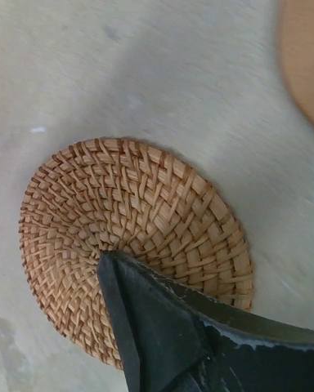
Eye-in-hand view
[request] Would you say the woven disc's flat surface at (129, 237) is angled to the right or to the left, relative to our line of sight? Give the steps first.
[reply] Normal (right, down, forward): (-0.31, 0.15, -0.94)
Result: Left
